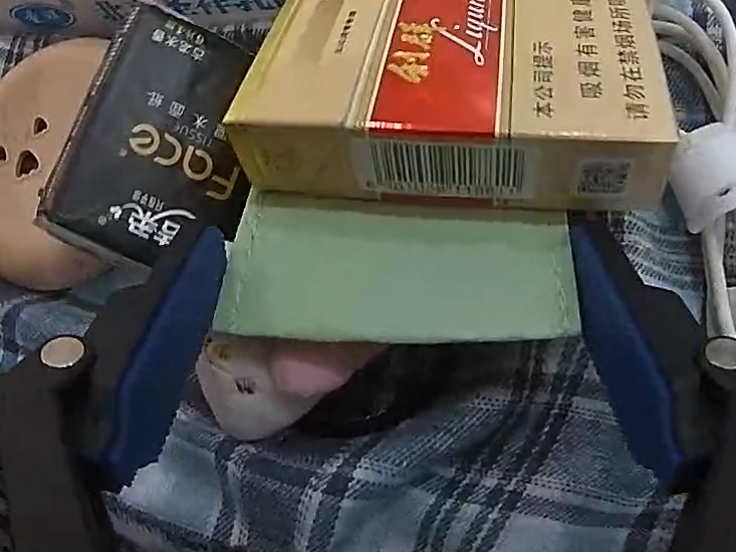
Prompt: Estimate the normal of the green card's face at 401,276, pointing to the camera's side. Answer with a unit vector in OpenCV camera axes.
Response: x=-0.16, y=-0.44, z=-0.88

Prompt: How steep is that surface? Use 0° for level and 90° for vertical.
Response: 13 degrees.

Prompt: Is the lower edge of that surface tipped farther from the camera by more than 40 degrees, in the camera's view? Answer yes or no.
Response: No.

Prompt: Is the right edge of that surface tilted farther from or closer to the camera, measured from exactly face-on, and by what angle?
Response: Closer to the camera by 8 degrees.

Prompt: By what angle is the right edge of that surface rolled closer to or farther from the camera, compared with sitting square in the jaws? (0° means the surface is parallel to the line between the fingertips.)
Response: Closer to the camera by 8 degrees.

